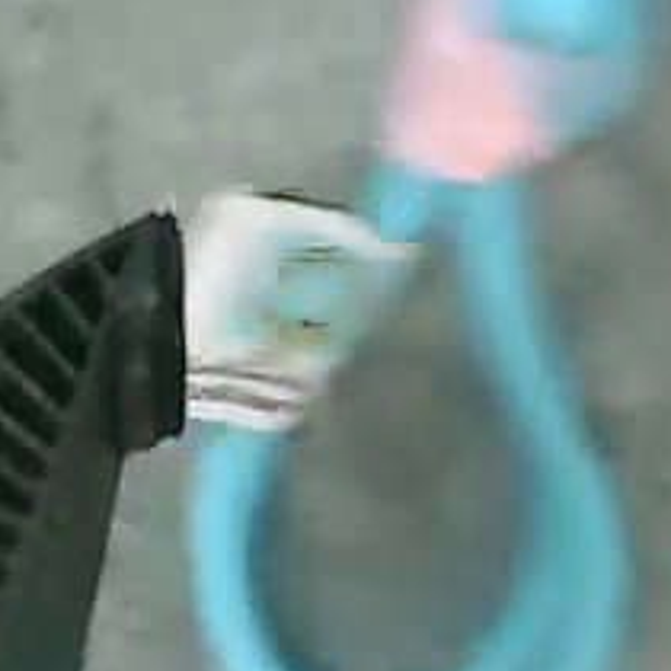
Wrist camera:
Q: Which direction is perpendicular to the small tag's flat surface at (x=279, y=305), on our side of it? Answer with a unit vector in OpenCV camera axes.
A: x=0.13, y=0.21, z=-0.97
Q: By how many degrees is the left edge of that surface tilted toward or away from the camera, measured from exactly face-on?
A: 5° toward the camera
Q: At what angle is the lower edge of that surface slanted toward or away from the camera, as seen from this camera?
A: 11° away from the camera
